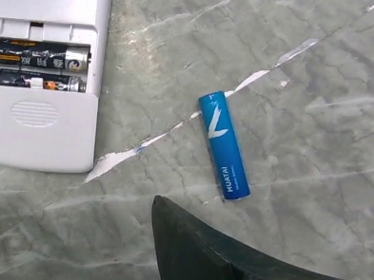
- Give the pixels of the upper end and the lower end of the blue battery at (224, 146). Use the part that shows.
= (210, 93) and (238, 199)
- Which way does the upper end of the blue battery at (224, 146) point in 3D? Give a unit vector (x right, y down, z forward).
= [-0.26, -0.96, -0.06]
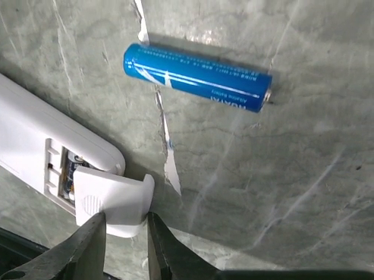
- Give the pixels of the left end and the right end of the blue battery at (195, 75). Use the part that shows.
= (124, 55) and (268, 96)
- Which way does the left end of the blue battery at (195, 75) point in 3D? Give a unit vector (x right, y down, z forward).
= [-0.91, -0.34, 0.25]
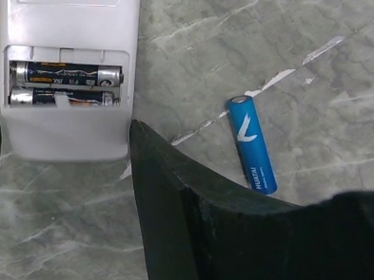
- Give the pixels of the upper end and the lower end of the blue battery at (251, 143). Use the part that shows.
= (237, 96) and (265, 194)
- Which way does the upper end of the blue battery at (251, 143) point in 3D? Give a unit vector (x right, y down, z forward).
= [-0.27, -0.89, -0.37]
